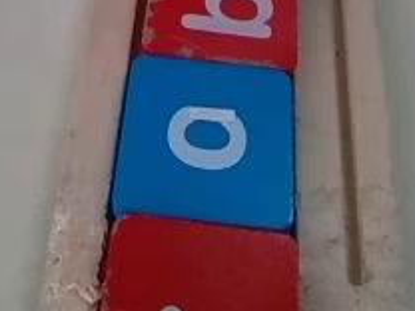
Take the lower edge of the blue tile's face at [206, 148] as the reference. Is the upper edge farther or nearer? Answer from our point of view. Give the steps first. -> Normal (right, down, forward): (0.08, -0.42, -0.90)
Result: Farther
